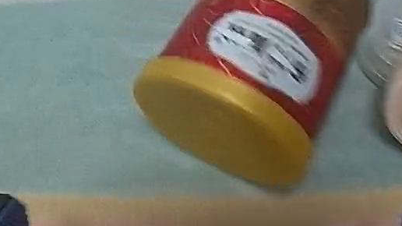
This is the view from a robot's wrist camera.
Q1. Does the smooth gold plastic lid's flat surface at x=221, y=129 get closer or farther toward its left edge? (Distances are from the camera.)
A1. farther

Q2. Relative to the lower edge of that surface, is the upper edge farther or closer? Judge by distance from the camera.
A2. closer

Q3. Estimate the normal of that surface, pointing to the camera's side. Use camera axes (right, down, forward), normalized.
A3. [-0.46, 0.80, -0.38]

